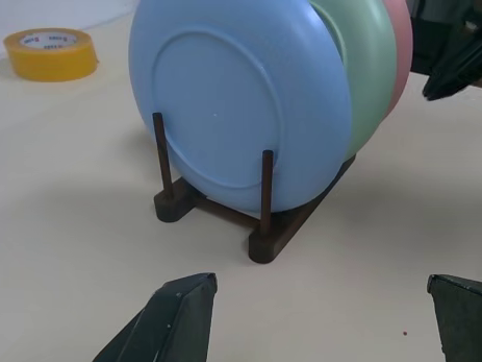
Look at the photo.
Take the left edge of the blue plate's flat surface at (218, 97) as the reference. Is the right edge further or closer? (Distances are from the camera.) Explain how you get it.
Normal (right, down, forward): (-0.51, 0.47, -0.72)
Result: closer
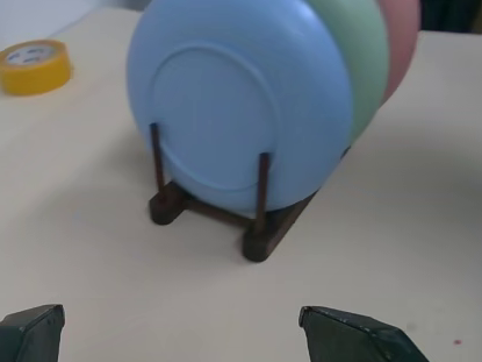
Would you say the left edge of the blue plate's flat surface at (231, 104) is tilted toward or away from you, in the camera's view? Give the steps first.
Normal (right, down, forward): (-0.41, 0.51, -0.75)
Result: away
